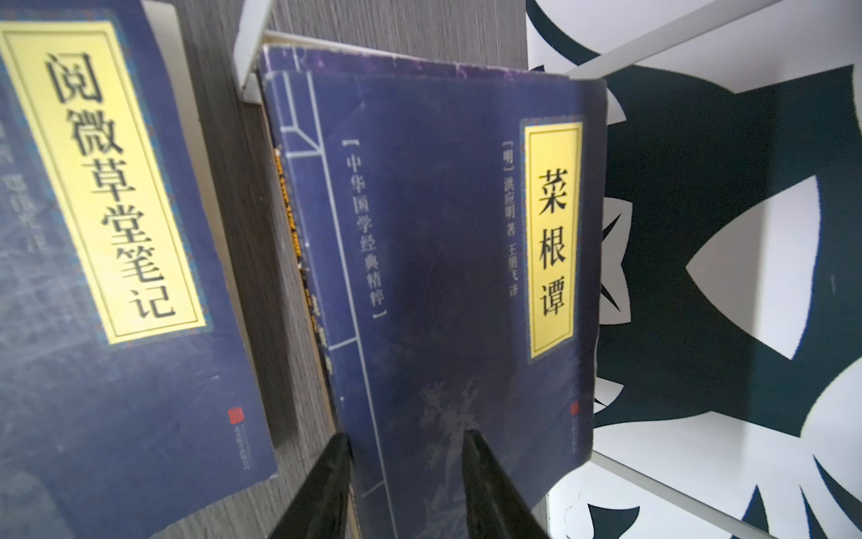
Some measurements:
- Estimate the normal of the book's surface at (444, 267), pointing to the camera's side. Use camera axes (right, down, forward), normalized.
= (0.55, 0.13, -0.82)
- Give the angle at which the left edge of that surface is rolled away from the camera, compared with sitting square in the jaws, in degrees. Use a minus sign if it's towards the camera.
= -29
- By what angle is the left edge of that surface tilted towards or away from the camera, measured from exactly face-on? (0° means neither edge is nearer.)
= 36 degrees towards
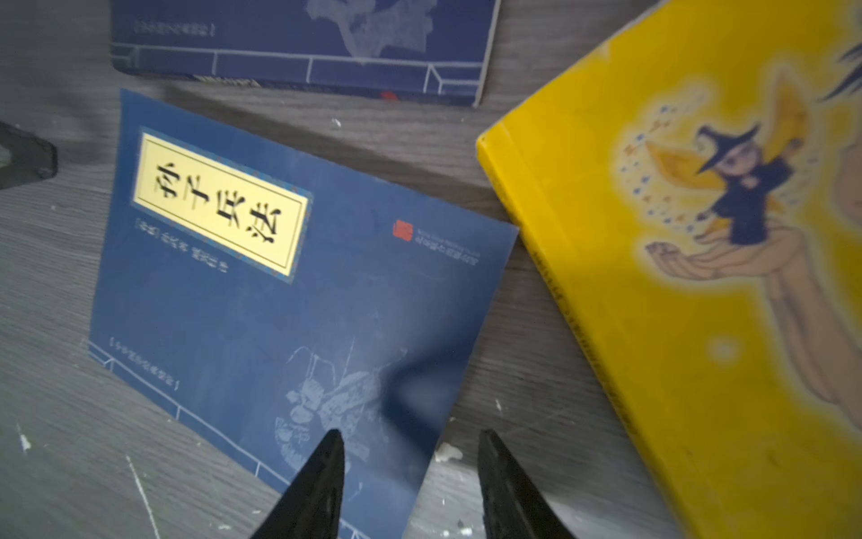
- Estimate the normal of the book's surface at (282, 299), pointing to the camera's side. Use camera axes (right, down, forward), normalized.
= (-0.23, 0.05, -0.97)
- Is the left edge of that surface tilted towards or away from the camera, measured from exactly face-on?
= away
